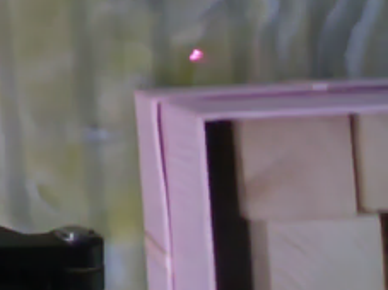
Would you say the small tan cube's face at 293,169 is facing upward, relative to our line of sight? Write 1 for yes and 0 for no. 0
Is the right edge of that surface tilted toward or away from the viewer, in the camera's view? Away
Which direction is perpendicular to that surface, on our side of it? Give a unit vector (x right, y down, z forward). x=0.34, y=0.20, z=-0.92
